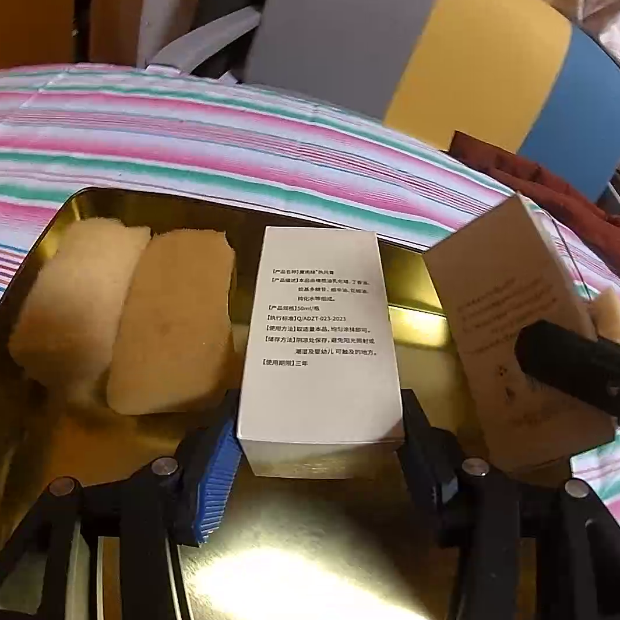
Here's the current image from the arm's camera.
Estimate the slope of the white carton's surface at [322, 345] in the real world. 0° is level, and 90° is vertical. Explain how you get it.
Normal (right, down, forward): [-0.01, -0.61, -0.79]
Up: [0.26, -0.52, -0.81]
Result: 16 degrees
